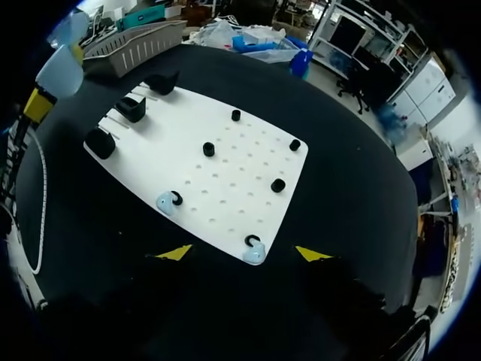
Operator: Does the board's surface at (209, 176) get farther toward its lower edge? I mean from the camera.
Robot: no
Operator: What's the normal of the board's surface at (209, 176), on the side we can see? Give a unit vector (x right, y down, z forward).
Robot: [0.14, -0.37, -0.92]
